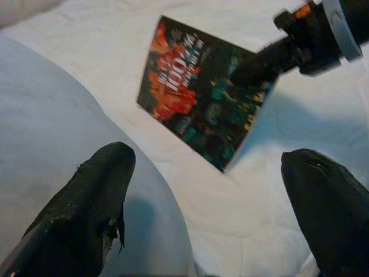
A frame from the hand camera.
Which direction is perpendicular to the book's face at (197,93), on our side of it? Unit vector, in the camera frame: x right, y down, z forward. x=-0.65, y=0.15, z=-0.74
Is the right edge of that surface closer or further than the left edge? closer
